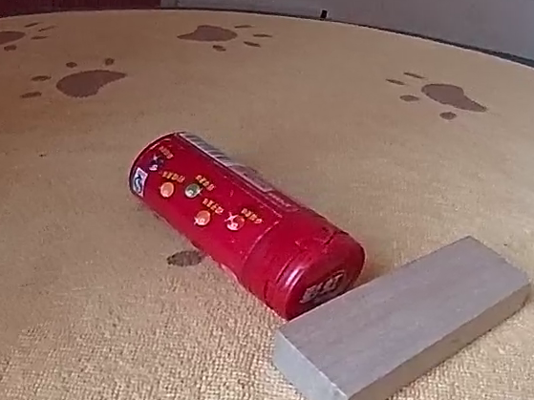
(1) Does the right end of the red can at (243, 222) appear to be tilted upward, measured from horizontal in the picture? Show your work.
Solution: Ends: right (342, 298); left (144, 147)
Result: no
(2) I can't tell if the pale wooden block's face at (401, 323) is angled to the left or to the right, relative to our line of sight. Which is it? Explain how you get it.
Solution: Normal (right, down, forward): (0.11, -0.82, -0.56)
Result: right
